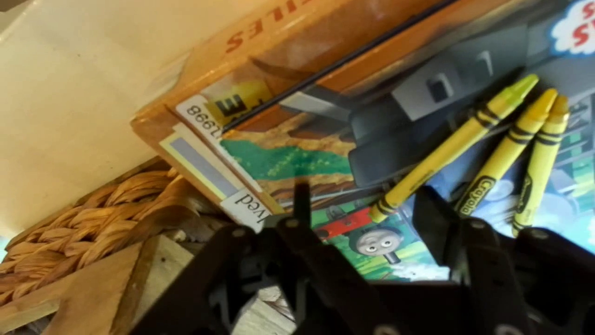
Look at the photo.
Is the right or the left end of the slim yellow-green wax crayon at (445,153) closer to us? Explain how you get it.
Ends: left (370,218); right (536,75)
Axis, right to left (right, down, forward): (-0.52, 0.64, 0.57)
Result: The right end
